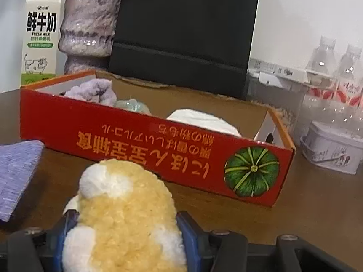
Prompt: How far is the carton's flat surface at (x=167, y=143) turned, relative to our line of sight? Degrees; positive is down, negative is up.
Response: 21

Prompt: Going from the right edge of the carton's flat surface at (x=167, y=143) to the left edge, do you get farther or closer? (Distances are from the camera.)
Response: Farther

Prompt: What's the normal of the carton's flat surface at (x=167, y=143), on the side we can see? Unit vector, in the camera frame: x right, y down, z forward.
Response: x=-0.17, y=0.32, z=-0.93

